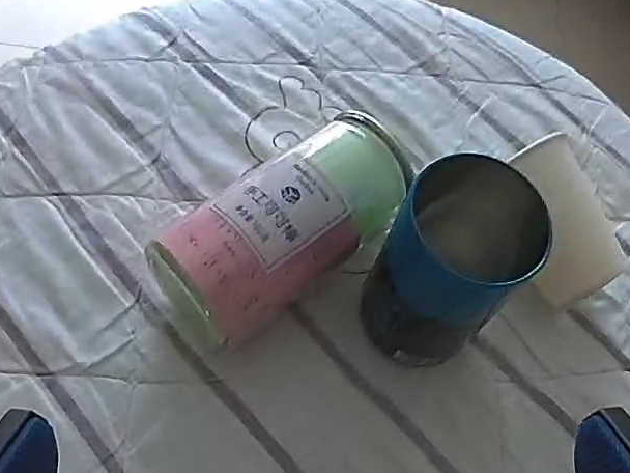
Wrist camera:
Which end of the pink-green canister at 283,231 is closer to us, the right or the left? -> Left.
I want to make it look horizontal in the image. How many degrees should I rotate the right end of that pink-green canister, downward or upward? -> Turn it 37 degrees down.
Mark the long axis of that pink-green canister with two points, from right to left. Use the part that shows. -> 398,144 and 168,318
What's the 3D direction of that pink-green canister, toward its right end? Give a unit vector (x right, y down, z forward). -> x=0.73, y=-0.57, z=0.39
